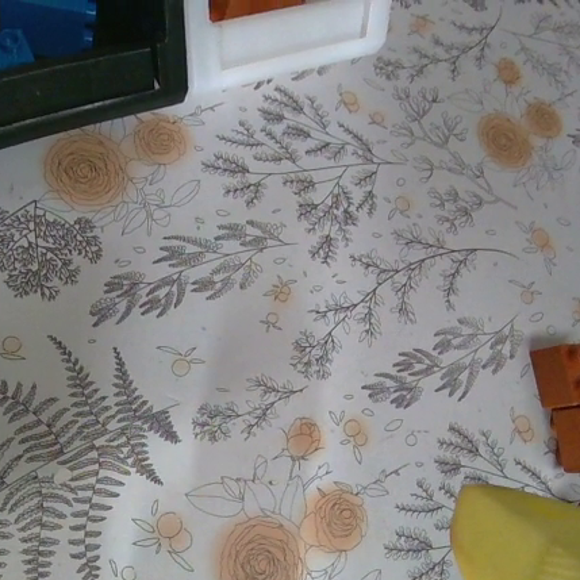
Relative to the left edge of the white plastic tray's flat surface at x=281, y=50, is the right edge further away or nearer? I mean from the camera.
further away
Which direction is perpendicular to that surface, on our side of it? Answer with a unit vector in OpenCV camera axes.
x=0.64, y=0.38, z=-0.66
